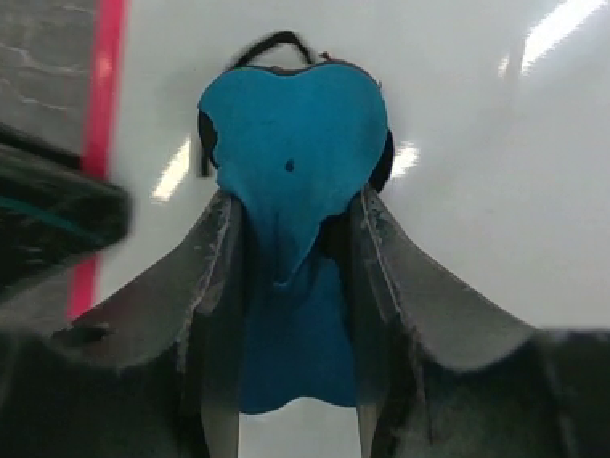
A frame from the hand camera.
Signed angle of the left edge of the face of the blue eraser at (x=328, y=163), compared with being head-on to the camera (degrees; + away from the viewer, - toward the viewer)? 0
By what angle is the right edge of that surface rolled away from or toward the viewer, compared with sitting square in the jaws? 2 degrees toward the viewer
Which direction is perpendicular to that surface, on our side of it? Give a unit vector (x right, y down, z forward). x=-0.03, y=0.10, z=-0.99
